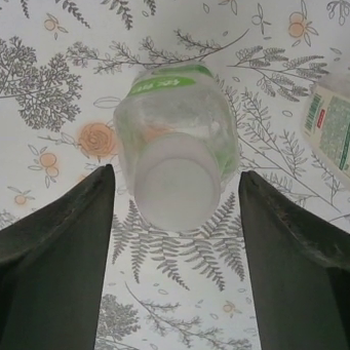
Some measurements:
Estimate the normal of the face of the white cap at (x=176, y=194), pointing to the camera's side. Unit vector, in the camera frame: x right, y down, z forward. x=-0.04, y=0.30, z=-0.95
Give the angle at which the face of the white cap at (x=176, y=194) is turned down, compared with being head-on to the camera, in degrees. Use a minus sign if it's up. 20
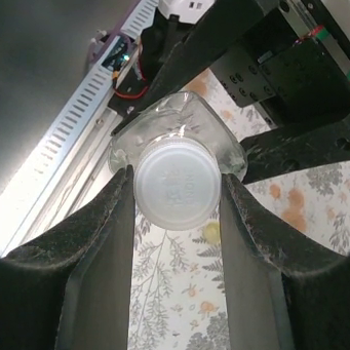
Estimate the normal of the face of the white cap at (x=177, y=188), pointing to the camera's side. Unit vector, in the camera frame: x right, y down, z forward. x=0.04, y=0.16, z=-0.99
